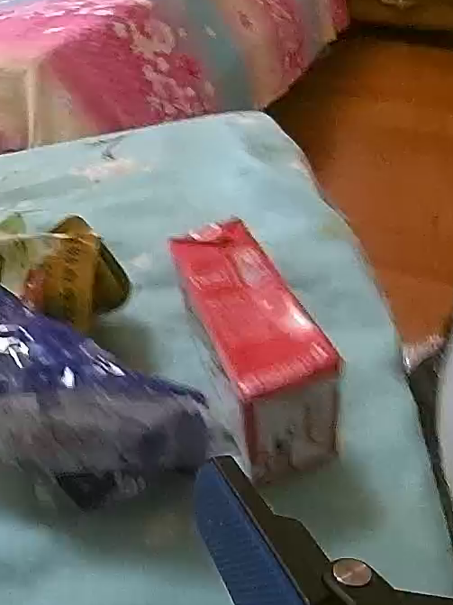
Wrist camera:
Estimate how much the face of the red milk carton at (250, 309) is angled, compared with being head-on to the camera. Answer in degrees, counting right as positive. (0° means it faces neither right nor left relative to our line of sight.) -9
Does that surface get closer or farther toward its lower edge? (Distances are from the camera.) closer
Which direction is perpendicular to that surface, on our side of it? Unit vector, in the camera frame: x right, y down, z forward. [-0.14, -0.74, -0.65]
